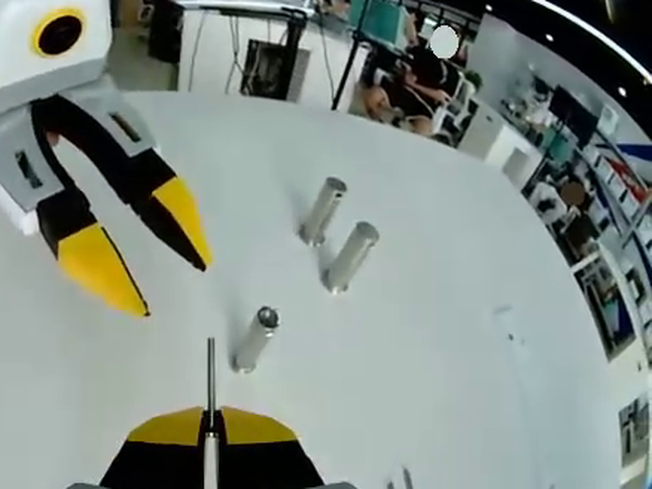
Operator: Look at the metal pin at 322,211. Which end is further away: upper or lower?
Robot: The lower end
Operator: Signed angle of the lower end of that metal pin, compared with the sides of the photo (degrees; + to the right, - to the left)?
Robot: -26
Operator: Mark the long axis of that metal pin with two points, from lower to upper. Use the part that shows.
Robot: 306,243 and 338,179
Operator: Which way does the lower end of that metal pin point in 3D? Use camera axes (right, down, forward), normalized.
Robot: (-0.40, 0.68, 0.61)
